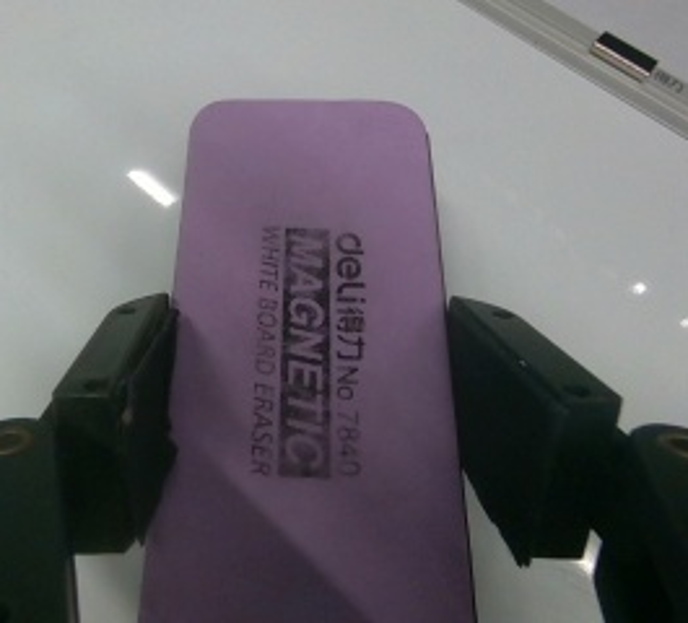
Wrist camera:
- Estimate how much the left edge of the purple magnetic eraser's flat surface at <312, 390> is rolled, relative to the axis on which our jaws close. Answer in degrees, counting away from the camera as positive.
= 2
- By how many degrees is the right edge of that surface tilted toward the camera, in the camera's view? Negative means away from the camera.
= -4
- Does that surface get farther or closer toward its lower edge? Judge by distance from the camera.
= Closer.
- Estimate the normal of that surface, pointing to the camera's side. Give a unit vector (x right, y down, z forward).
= x=0.12, y=-0.35, z=-0.93
